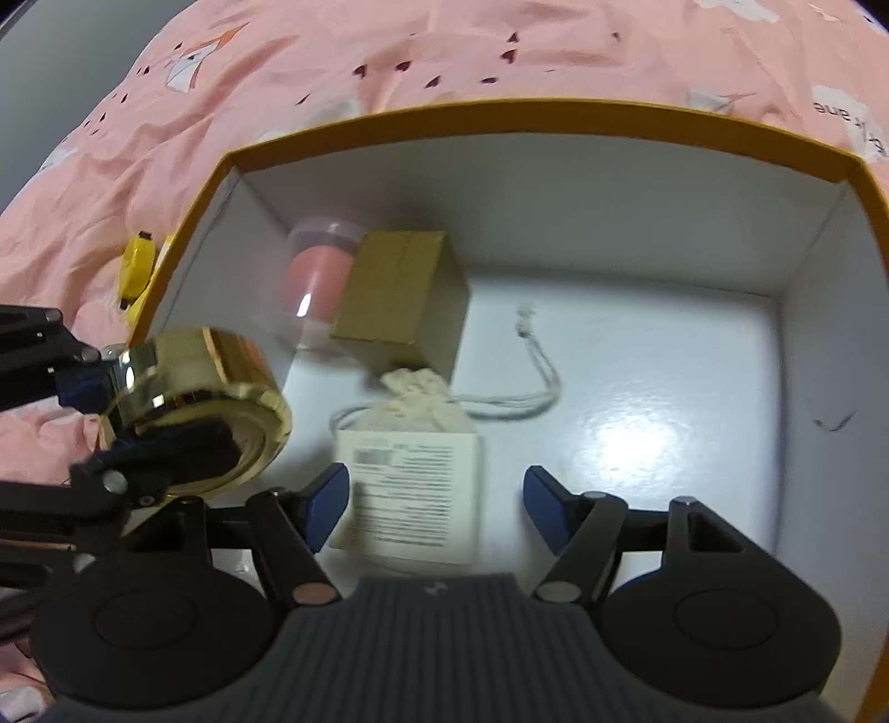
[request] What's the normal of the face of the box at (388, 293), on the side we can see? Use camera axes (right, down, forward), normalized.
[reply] [-0.23, -0.36, -0.90]
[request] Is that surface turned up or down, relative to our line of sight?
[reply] up
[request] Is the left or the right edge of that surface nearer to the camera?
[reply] the right edge
